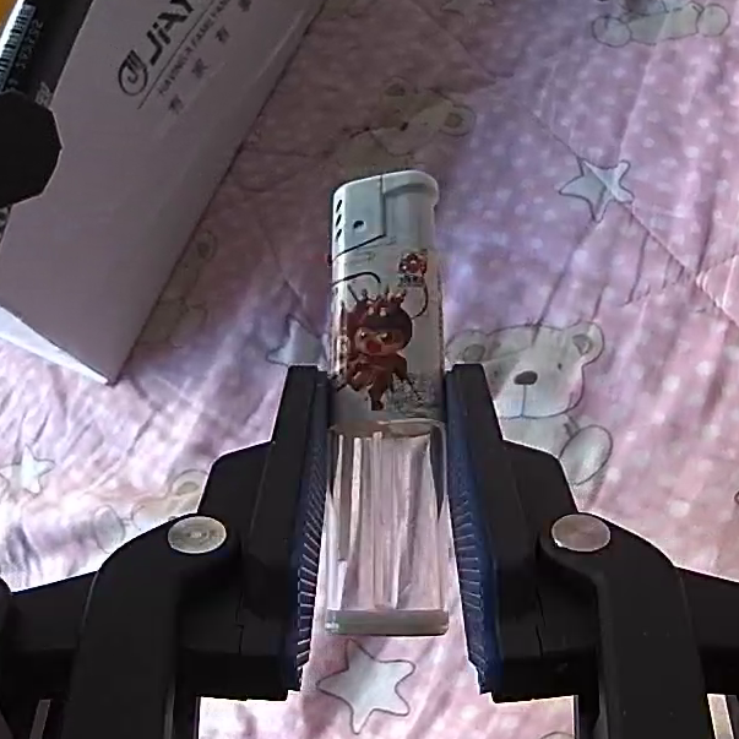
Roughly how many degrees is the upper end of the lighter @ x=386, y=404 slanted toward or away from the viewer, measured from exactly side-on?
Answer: 17° away from the viewer
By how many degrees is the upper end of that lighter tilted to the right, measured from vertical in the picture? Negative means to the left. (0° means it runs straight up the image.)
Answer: 0
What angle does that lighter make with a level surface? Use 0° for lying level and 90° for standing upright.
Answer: 5°
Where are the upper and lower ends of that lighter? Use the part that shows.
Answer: x=384, y=171 and x=387, y=635
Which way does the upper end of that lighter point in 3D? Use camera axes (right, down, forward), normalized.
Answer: (0.00, -0.95, 0.31)
